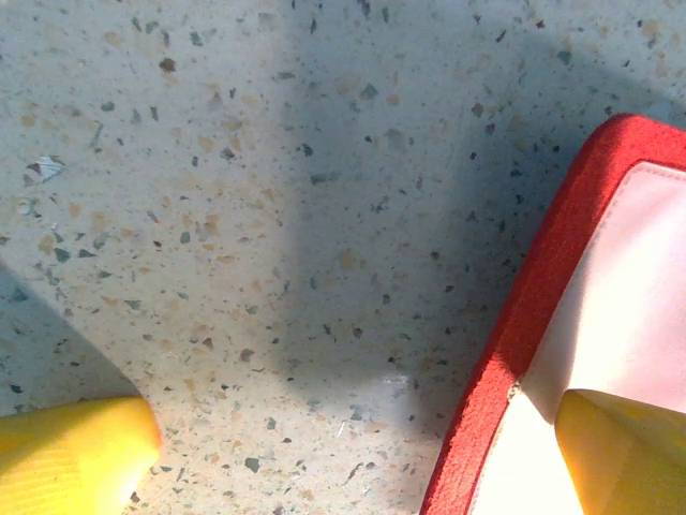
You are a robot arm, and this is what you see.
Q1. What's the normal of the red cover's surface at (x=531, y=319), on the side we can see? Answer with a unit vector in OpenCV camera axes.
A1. [0.16, 0.26, -0.95]

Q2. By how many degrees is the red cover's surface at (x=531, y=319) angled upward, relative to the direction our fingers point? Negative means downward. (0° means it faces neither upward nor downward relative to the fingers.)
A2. 12

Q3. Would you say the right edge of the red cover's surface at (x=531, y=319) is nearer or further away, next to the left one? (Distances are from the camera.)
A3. further away

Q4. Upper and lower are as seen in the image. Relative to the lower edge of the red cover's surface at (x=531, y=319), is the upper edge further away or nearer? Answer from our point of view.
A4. nearer

